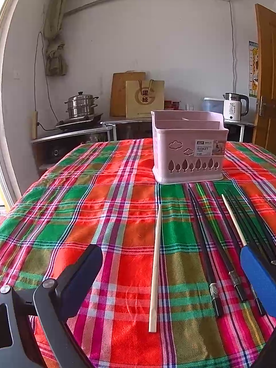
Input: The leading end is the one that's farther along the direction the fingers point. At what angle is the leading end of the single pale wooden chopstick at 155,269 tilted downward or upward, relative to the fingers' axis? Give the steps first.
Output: Ends: upper 160,204; lower 152,332
Axis, lower to upper (right, down, forward): [0.15, -0.46, 0.88]
Fingers: [0.18, -0.20, 0.96]
Result: 16° up
